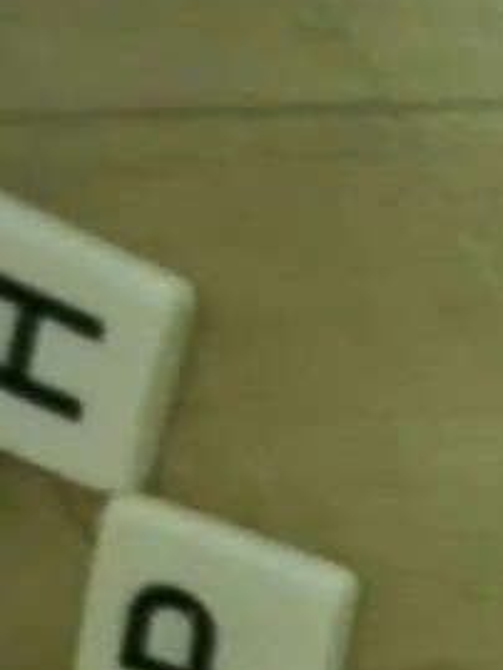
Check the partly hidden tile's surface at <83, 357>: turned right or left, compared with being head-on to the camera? left
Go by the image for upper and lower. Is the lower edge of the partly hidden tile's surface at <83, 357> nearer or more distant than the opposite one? more distant
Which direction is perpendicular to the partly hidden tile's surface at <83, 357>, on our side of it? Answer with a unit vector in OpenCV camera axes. (-0.52, 0.10, -0.85)
